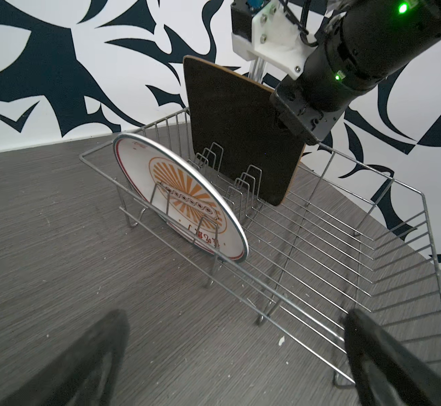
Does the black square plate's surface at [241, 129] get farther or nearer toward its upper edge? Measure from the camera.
nearer

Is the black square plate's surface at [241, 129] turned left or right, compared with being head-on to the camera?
left

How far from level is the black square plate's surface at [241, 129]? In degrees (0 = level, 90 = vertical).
75 deg

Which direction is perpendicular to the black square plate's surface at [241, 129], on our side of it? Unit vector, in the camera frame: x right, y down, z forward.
[-0.60, 0.66, -0.46]

